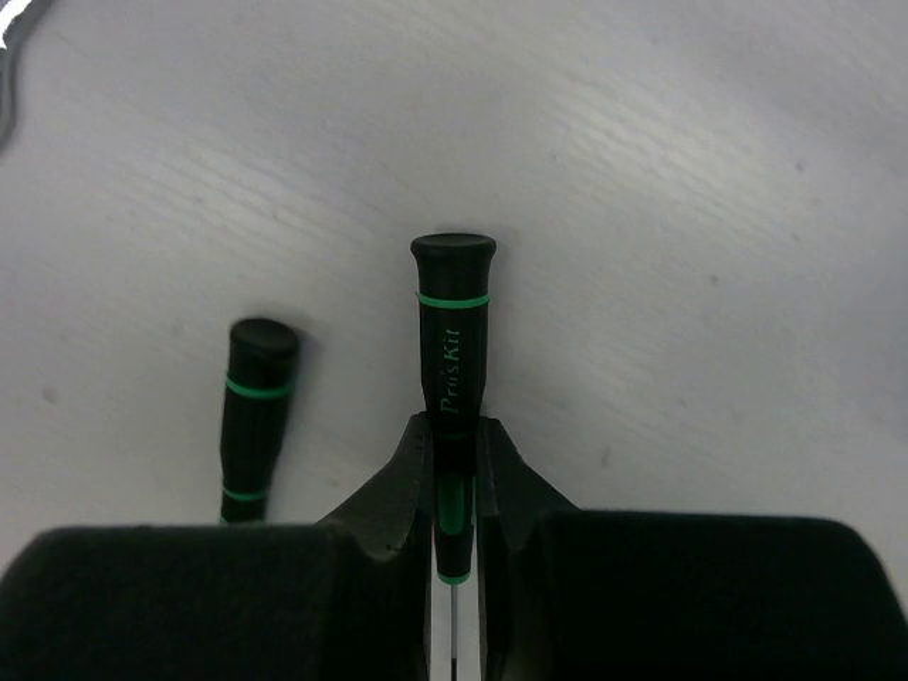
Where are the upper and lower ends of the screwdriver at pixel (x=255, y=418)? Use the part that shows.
(x=269, y=318) and (x=240, y=523)
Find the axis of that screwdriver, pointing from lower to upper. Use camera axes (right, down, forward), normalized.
(0.26, -0.88, -0.39)
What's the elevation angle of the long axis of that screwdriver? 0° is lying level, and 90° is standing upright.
3°
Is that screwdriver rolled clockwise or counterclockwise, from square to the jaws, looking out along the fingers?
Clockwise
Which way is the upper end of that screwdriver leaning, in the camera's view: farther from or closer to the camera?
Closer to the camera
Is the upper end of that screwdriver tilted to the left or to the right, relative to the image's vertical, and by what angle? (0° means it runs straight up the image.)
8° to the right
